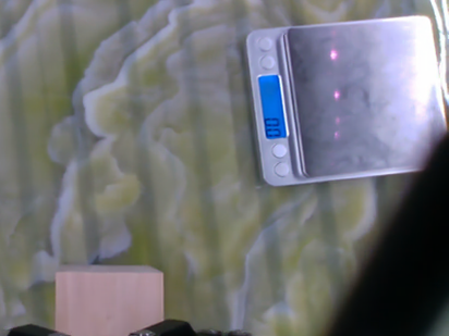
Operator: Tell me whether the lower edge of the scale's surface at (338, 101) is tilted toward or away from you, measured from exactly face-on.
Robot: toward me
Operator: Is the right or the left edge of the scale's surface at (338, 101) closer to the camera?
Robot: the left edge
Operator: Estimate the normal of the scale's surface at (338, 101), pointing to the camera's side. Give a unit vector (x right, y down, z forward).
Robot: x=0.25, y=-0.13, z=-0.96
